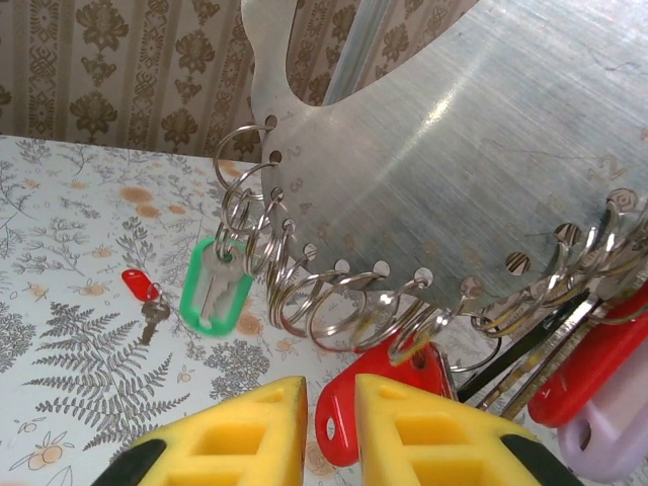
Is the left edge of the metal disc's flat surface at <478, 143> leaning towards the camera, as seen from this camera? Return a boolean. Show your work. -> Normal (right, down, forward): (-0.51, 0.01, -0.86)
Result: false
